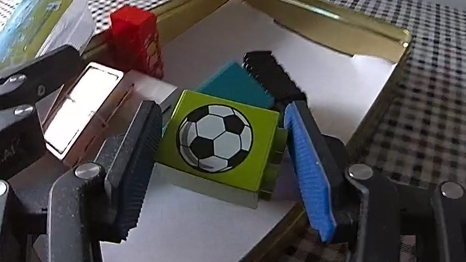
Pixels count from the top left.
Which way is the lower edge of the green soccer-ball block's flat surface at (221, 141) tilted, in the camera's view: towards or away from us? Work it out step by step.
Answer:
Normal (right, down, forward): [-0.09, -0.38, -0.92]
Result: towards
